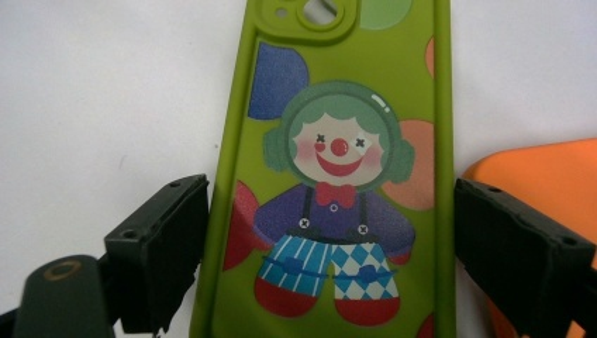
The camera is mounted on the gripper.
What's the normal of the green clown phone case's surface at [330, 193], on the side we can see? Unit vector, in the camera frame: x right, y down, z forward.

[-0.03, -0.25, -0.97]

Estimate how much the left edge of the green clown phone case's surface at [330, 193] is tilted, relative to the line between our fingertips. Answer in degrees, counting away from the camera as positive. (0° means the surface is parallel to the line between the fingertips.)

2

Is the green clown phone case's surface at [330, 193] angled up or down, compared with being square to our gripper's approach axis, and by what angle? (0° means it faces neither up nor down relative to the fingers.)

32° up

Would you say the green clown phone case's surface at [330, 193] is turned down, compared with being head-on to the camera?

No

